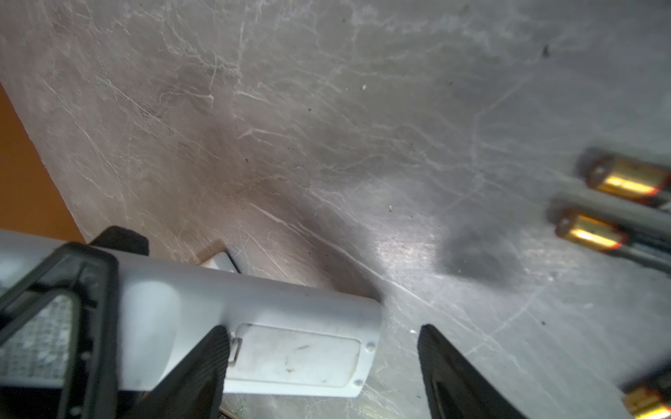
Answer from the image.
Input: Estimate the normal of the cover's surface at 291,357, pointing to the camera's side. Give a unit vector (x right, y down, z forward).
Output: (0.32, 0.18, -0.93)
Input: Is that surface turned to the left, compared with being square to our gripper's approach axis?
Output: No
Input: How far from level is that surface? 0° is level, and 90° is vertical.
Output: 47°
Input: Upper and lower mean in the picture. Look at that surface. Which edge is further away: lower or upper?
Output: The lower edge
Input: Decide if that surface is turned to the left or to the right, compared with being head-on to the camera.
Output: To the right
